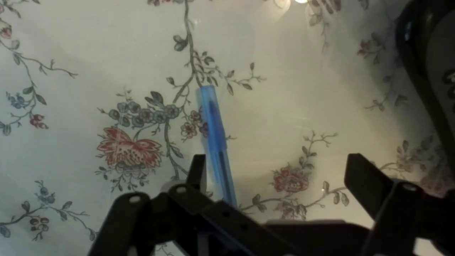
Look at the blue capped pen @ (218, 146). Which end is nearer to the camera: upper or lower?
The upper end.
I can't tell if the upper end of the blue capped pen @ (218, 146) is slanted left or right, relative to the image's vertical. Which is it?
Left.
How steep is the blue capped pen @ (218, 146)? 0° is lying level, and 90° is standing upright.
2°.
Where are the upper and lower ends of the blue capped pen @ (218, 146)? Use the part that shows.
(207, 85) and (229, 209)
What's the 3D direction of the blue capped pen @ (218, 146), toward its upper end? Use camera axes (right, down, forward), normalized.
(-0.16, -0.94, -0.29)
